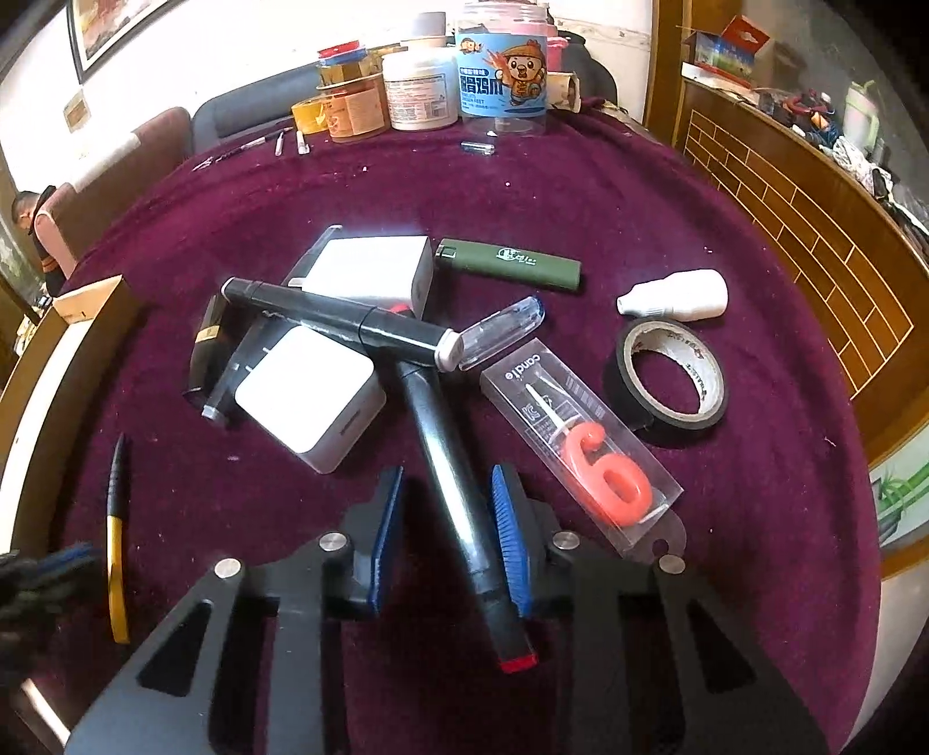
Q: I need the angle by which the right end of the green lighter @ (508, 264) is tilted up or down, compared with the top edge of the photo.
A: down by 11 deg
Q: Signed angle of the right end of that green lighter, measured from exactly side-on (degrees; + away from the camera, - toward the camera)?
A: -9
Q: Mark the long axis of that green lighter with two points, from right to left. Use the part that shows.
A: (581, 280) and (435, 251)
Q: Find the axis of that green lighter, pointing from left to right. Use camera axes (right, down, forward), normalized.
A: [0.95, 0.25, -0.20]
